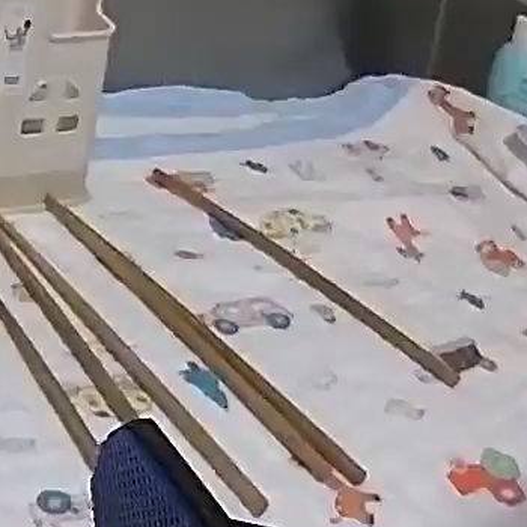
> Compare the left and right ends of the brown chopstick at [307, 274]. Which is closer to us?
The right end
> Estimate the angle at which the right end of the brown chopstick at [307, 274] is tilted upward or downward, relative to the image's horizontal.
35° downward
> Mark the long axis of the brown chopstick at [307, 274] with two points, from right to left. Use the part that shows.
[456, 382] and [152, 170]
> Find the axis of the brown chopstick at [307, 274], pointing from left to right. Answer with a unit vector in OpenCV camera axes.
x=0.75, y=0.50, z=-0.43
